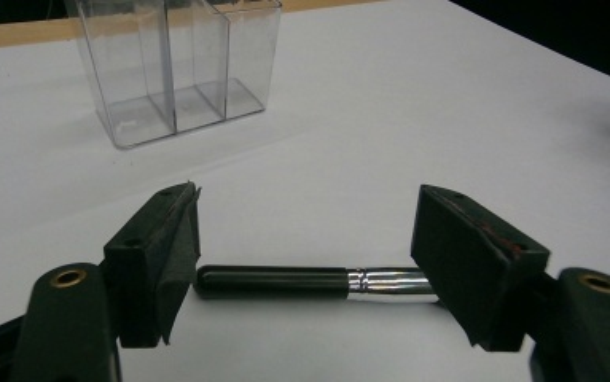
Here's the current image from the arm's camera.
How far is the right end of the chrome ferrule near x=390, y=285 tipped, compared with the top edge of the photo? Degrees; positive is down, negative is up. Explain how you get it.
Ends: right x=436, y=286; left x=347, y=283
Result: 2

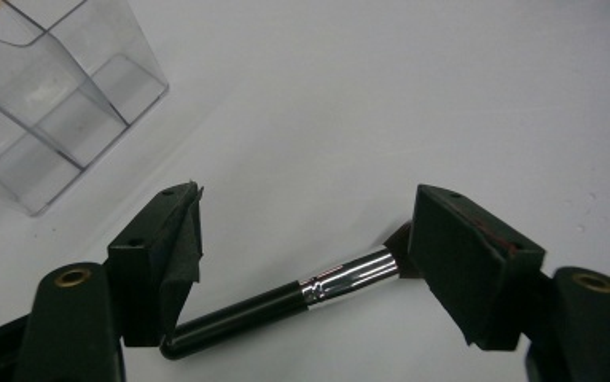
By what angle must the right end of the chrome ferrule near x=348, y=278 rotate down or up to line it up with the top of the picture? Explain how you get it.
Ends: right x=393, y=259; left x=303, y=297
Result: Turn it 23° down.

